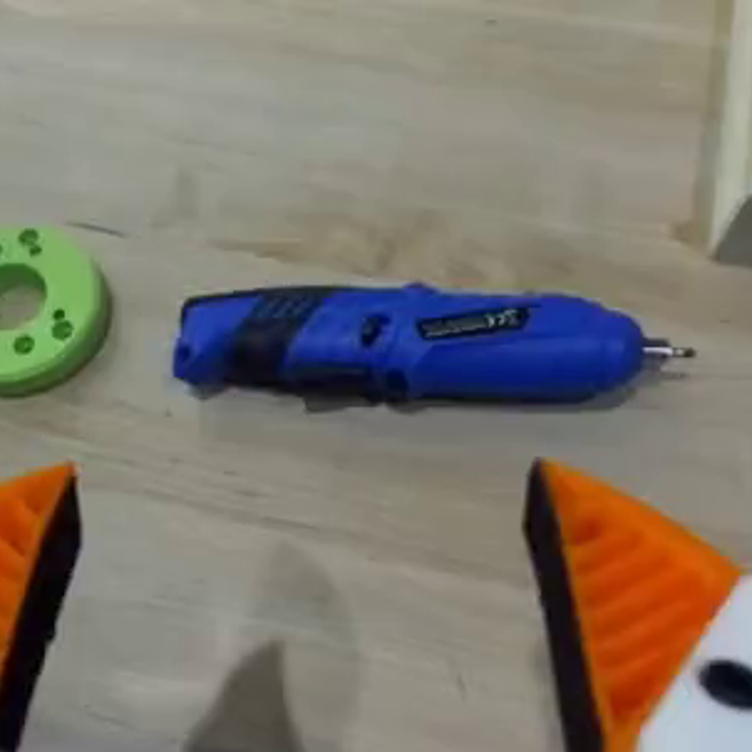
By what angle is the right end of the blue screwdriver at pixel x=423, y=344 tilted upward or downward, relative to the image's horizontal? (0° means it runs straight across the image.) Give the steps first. Ends: right x=693, y=351; left x=175, y=338
Result: 1° downward.
